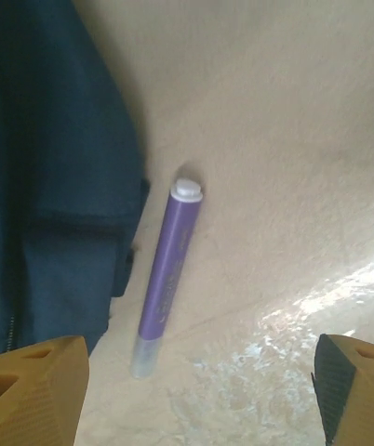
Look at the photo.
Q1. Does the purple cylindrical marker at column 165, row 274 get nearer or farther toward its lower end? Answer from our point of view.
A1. Farther

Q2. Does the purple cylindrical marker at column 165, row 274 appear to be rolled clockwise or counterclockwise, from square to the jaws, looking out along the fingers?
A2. Clockwise

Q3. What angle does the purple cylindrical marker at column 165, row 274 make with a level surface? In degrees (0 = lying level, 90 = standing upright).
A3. 1 degree

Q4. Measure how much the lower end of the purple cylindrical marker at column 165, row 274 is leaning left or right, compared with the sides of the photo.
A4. 13 degrees left

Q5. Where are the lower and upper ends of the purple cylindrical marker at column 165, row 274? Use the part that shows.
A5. column 140, row 378 and column 187, row 179

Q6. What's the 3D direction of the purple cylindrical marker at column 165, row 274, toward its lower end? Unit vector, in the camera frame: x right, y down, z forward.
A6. [-0.21, 0.83, 0.52]

